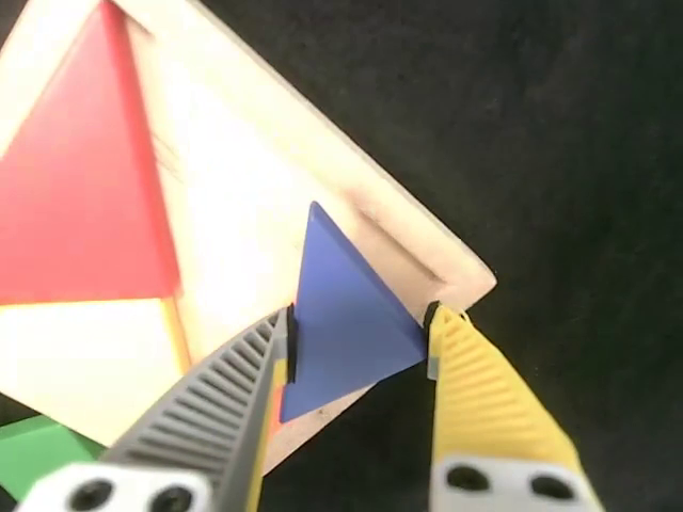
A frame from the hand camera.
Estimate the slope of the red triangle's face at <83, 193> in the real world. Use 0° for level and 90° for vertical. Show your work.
Normal (right, down, forward): [0.06, 0.43, -0.90]
Up: [0.06, 0.44, -0.90]
Result: 1°
